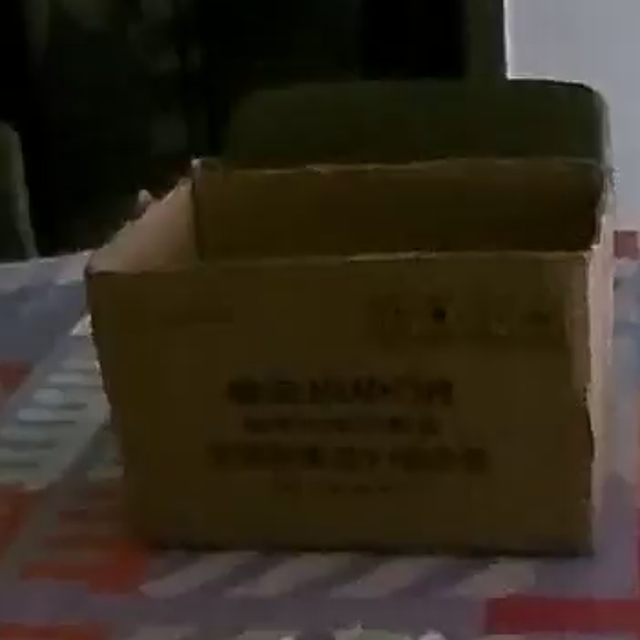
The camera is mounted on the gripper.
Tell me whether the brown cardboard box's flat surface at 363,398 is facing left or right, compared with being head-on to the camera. Left
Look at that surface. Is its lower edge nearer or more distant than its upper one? More distant
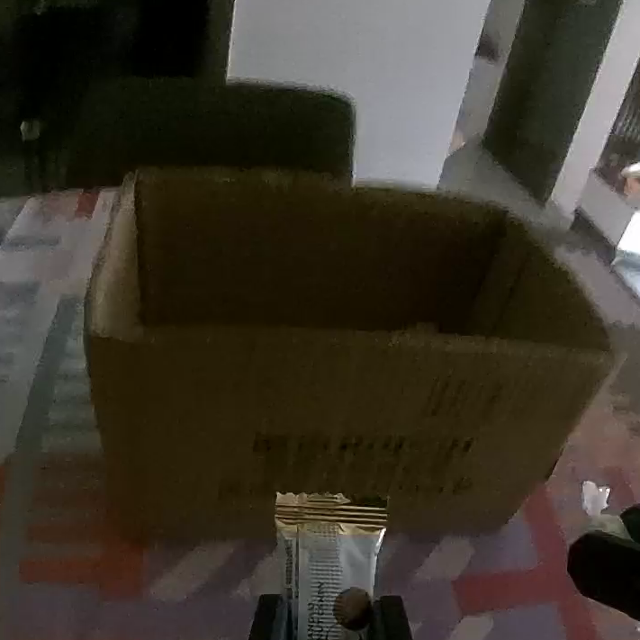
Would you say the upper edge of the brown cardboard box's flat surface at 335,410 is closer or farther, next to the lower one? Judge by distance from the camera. Closer
